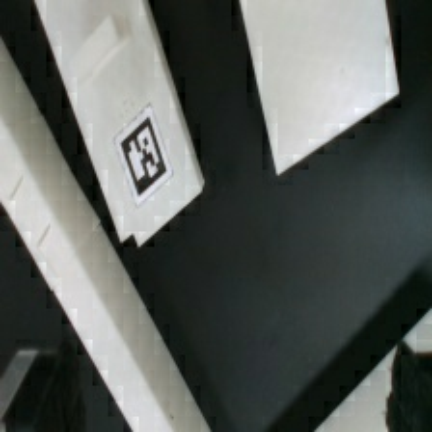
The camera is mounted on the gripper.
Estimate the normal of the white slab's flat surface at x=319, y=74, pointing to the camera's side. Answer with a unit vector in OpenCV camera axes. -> x=-0.11, y=0.30, z=-0.95
